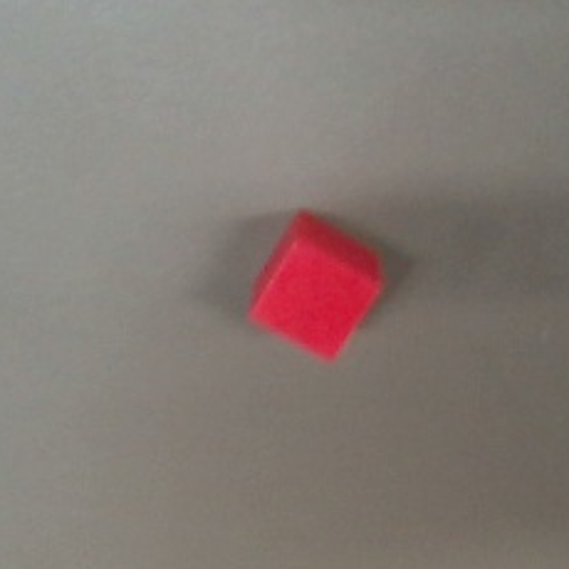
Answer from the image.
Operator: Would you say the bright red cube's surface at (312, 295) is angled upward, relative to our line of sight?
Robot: No.
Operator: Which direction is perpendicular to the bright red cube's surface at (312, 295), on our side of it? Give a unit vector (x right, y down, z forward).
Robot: [-0.10, 0.31, -0.94]
